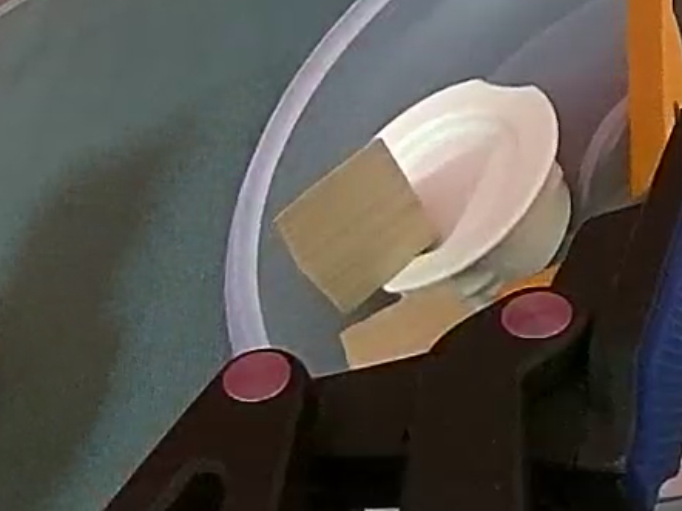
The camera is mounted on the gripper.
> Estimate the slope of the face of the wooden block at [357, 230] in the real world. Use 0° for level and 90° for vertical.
60 degrees.
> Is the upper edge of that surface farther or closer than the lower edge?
Closer.
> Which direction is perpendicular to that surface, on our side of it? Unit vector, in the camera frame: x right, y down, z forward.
(-0.09, 0.19, -0.98)
